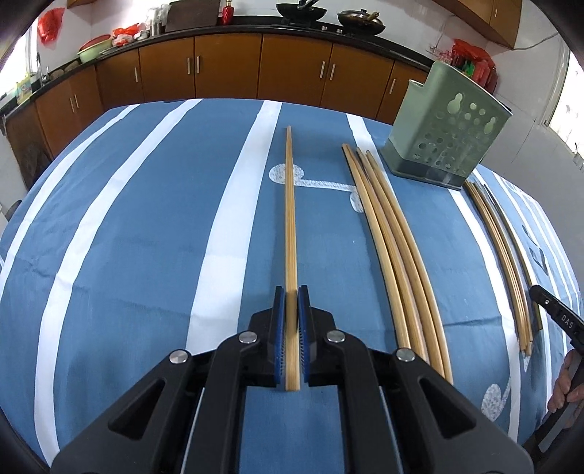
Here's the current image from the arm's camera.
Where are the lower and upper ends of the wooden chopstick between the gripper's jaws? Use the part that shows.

(293, 390) and (288, 125)

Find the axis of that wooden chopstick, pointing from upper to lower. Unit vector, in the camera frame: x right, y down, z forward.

[0.02, 0.79, -0.61]

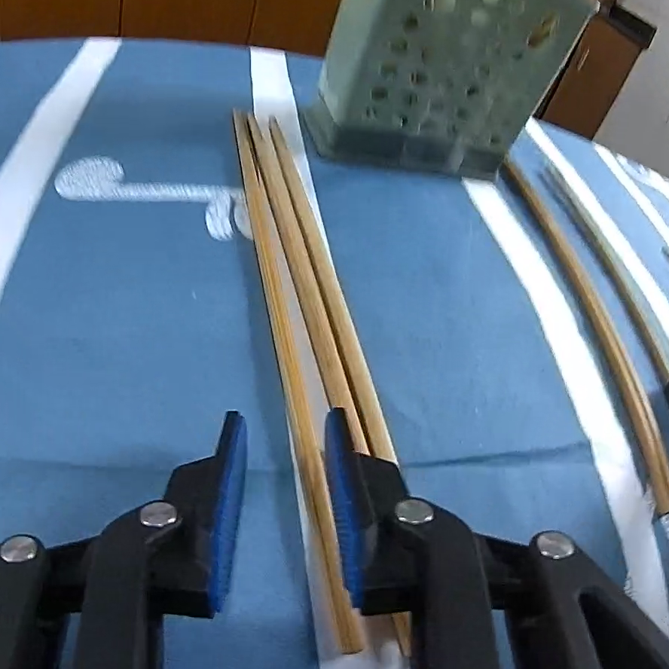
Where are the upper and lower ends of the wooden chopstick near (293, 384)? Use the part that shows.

(238, 111) and (350, 654)

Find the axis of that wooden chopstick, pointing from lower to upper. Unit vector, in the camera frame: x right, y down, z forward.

[-0.23, -0.82, 0.52]

